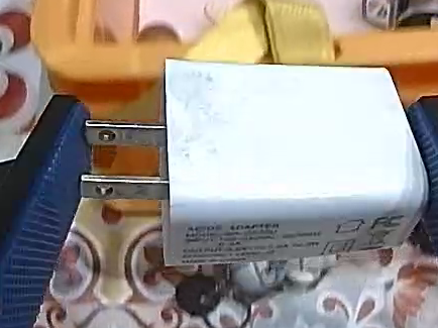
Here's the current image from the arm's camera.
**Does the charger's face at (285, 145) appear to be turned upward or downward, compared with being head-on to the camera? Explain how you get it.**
Normal (right, down, forward): [0.02, -0.36, -0.93]
Result: up

